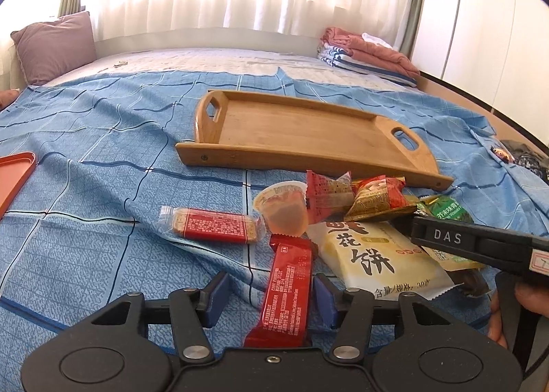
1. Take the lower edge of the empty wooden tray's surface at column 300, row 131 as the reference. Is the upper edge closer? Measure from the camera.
No
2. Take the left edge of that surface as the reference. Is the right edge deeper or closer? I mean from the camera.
Deeper
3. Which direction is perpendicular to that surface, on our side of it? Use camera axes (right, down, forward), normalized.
(0.15, -0.79, -0.59)
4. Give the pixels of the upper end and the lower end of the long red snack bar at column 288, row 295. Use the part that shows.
column 296, row 235 and column 279, row 354
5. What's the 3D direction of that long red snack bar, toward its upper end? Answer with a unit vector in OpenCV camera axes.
(0.15, -0.59, 0.79)
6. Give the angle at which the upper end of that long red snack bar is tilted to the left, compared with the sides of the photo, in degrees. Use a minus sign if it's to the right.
-8
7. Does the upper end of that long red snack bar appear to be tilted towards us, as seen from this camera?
No
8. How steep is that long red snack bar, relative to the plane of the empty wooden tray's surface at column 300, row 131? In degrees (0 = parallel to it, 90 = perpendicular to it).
1 degree
